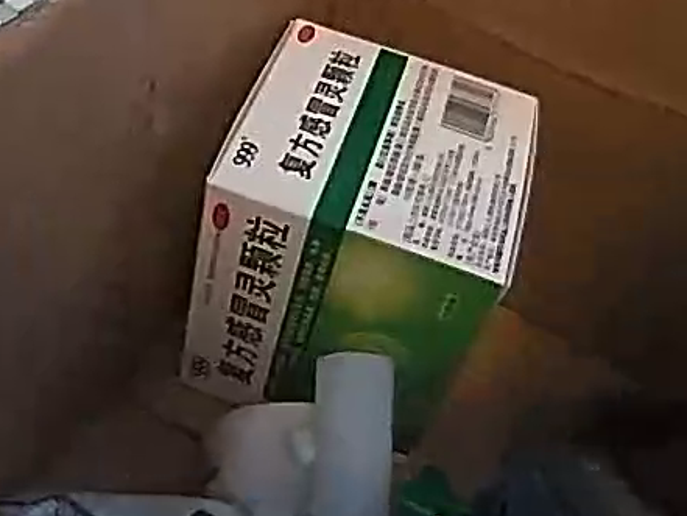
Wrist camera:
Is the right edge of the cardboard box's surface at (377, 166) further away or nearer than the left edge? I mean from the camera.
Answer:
Further away.
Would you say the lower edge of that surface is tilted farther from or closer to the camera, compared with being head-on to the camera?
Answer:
Closer.
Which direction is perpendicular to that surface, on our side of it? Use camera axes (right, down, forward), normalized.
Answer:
(0.21, -0.63, -0.75)
